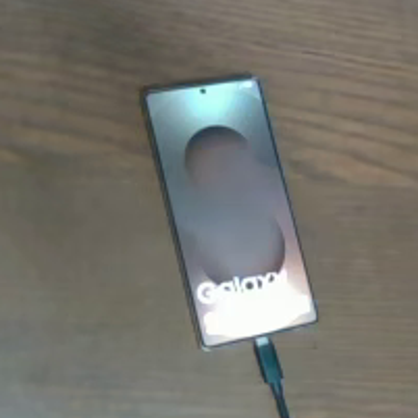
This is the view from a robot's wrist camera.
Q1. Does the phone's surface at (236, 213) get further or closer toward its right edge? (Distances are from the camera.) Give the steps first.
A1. Normal (right, down, forward): (0.21, -0.25, -0.94)
Result: Further

